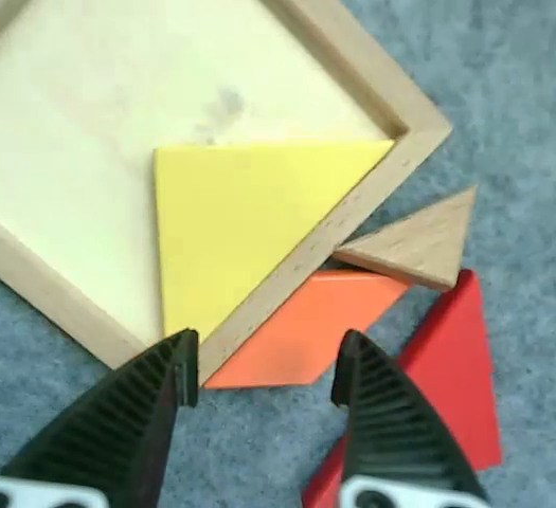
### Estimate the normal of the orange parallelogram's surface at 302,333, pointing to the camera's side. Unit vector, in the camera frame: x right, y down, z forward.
x=0.19, y=0.19, z=-0.96

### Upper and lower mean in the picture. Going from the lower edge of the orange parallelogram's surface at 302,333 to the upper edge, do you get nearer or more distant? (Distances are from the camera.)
Nearer

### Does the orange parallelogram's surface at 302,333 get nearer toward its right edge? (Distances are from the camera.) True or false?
False

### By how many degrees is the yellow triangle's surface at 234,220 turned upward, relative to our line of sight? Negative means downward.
-7

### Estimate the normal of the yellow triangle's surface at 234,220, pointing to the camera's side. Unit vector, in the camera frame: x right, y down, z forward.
x=0.17, y=0.19, z=-0.97

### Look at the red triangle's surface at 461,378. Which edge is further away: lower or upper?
The lower edge

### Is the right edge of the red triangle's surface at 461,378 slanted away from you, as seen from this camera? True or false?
True

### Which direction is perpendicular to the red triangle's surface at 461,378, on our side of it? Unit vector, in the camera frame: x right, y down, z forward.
x=0.21, y=0.18, z=-0.96

